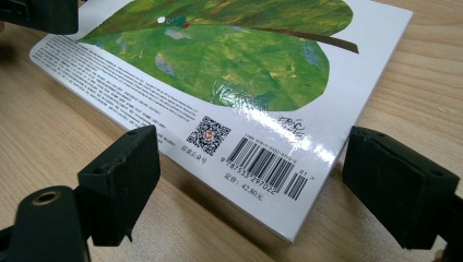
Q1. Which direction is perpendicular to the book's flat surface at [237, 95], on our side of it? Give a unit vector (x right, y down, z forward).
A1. x=-0.16, y=-0.44, z=-0.89

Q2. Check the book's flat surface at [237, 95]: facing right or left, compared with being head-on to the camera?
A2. left

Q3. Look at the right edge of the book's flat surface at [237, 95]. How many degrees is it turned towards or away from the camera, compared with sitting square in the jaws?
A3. 10 degrees towards

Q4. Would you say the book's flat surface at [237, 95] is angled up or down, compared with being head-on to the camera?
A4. up

